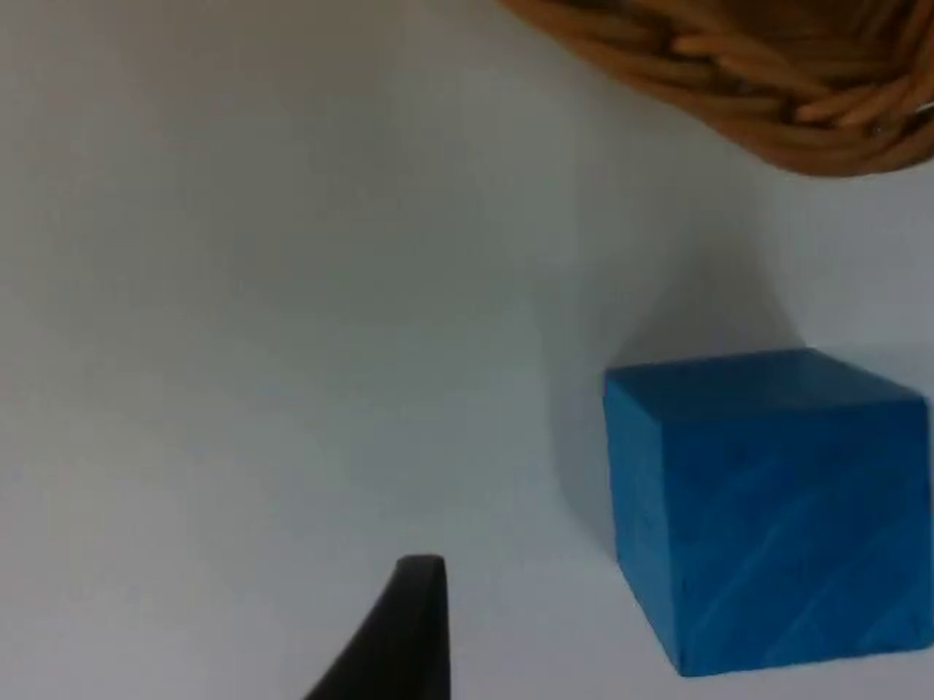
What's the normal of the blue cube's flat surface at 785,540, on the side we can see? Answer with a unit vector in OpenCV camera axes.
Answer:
(0.00, 0.17, -0.99)
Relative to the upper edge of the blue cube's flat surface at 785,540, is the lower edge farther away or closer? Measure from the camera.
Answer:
farther away
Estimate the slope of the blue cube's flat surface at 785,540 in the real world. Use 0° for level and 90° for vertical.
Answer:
1 degree
